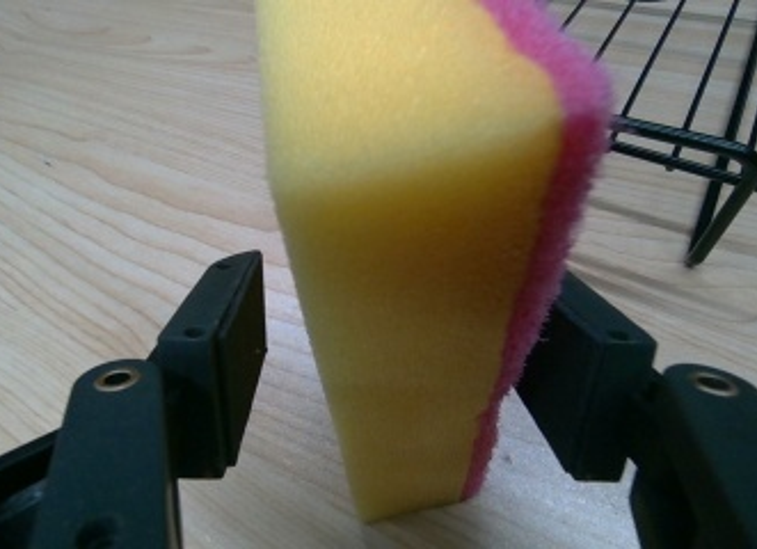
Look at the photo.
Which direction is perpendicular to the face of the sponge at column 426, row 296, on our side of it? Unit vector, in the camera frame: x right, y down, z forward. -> [0.15, 0.76, -0.64]
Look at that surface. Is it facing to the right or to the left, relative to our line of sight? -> right
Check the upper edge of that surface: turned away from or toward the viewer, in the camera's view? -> toward
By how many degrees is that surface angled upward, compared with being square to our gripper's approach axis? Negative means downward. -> -32
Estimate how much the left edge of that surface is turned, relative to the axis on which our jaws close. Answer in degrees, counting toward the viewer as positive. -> 6
